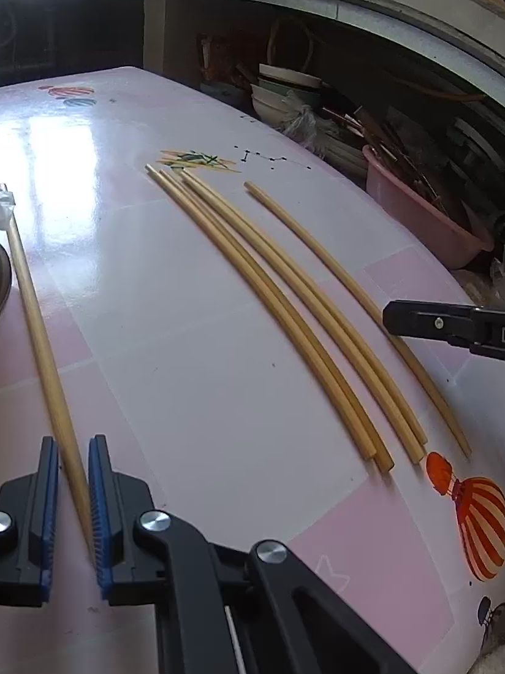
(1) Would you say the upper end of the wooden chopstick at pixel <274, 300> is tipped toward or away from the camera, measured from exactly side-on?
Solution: away
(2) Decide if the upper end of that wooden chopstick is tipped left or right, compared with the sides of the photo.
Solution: left
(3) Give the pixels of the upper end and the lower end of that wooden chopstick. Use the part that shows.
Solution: <147, 164> and <374, 455>
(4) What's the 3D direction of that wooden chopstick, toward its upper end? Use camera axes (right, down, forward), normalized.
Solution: [-0.53, -0.74, 0.41]
